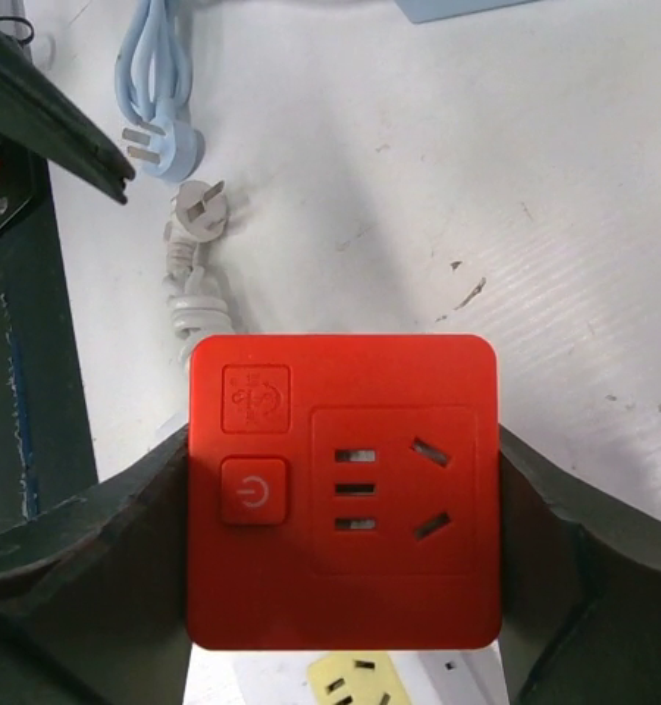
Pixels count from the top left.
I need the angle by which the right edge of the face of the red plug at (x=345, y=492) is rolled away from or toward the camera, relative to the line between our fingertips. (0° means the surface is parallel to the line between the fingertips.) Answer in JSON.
{"direction": "none", "degrees": 0}
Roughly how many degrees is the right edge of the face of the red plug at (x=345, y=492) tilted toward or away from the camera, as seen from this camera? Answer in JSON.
{"direction": "toward", "degrees": 1}
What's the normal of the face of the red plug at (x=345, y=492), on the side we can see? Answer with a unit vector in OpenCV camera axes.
[-0.05, -0.07, -1.00]
